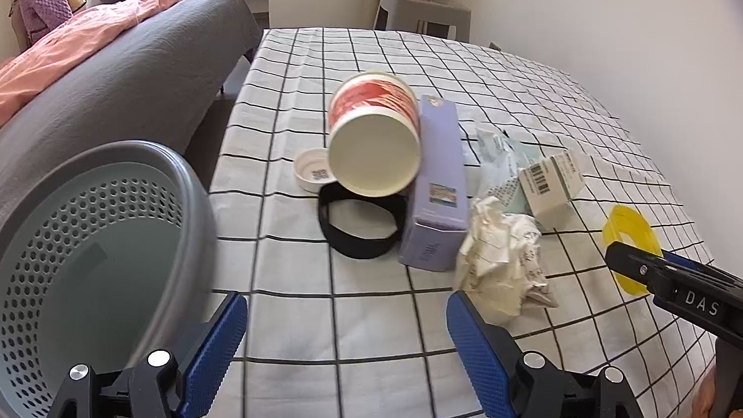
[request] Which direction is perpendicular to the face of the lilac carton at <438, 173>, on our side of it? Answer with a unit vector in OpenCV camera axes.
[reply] (0.12, -0.66, -0.74)
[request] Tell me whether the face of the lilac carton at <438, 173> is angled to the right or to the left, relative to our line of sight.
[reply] Right.
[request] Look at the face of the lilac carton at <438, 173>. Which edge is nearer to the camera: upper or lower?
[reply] Lower.
